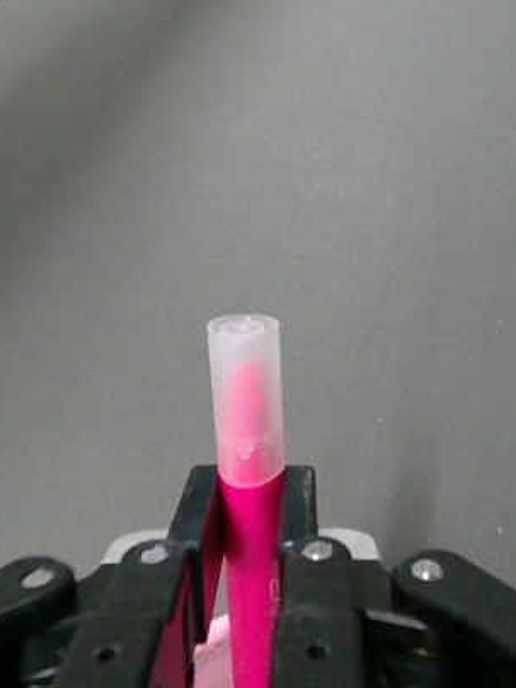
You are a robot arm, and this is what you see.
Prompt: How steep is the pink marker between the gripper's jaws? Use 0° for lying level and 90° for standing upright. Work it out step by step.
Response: Ends: lower (256,687); upper (245,315)
Axis, upper to lower (right, down, forward): [0.03, 0.94, 0.34]
Up: [-0.13, -0.57, -0.81]
Result: 55°

